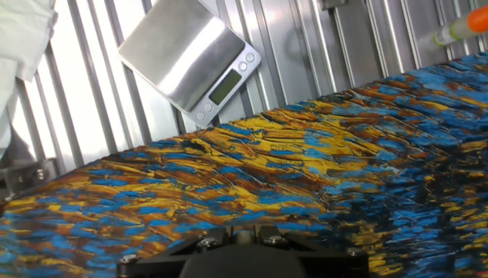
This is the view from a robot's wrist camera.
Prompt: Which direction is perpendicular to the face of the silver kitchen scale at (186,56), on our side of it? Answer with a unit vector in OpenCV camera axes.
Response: x=0.02, y=0.08, z=-1.00

